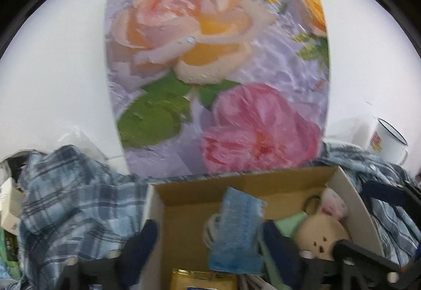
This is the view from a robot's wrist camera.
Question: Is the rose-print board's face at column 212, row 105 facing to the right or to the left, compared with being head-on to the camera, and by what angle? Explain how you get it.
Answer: Normal (right, down, forward): (0.04, 0.37, -0.93)
Result: right by 3 degrees

